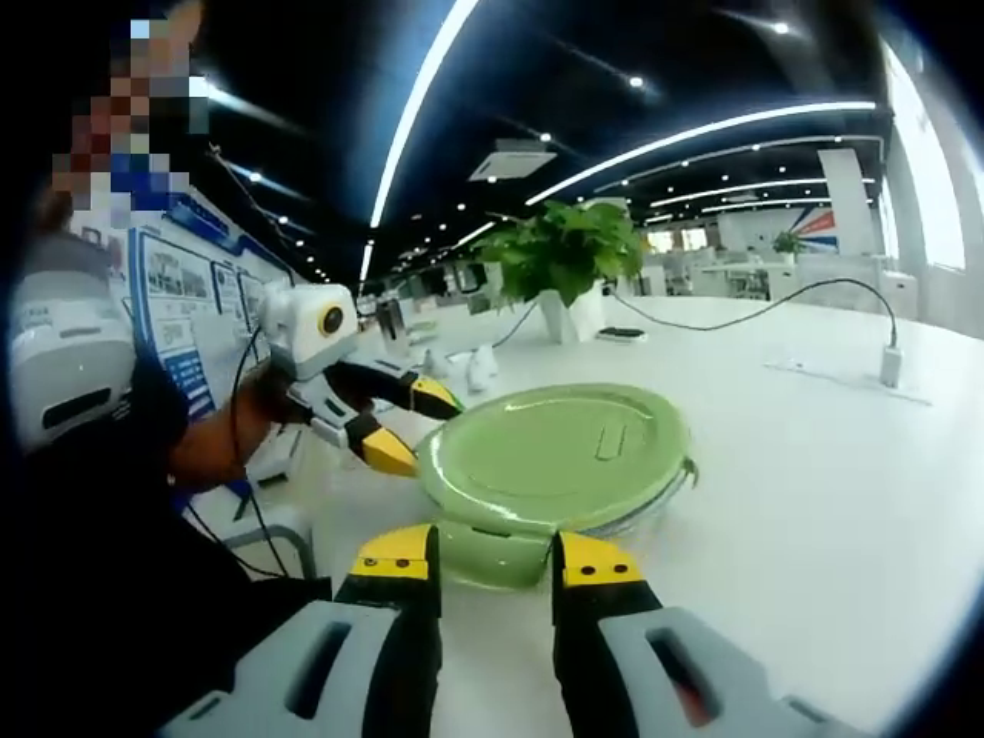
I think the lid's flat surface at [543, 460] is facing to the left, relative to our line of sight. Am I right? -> yes
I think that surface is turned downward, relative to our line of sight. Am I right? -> no
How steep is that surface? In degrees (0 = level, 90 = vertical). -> 1 deg
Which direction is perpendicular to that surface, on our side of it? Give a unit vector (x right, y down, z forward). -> x=-0.19, y=-0.95, z=-0.26
